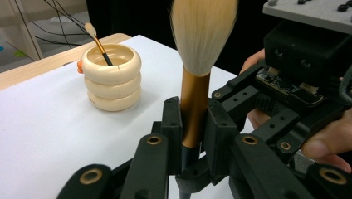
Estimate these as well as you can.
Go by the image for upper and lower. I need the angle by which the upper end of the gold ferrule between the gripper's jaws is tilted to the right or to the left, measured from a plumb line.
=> To the left by 12 degrees.
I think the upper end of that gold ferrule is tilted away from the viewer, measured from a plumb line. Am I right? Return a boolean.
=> True
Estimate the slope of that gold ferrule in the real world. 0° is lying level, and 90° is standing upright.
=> 67 degrees.
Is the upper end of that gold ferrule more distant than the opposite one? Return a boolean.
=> False
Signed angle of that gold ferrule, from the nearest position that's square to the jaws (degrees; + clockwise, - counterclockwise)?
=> 1
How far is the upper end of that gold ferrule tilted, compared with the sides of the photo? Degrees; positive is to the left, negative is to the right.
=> -3
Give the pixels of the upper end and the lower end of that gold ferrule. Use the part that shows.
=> (x=196, y=68) and (x=192, y=147)
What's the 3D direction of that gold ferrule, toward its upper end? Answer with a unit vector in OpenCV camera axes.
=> [0.02, -0.94, -0.35]
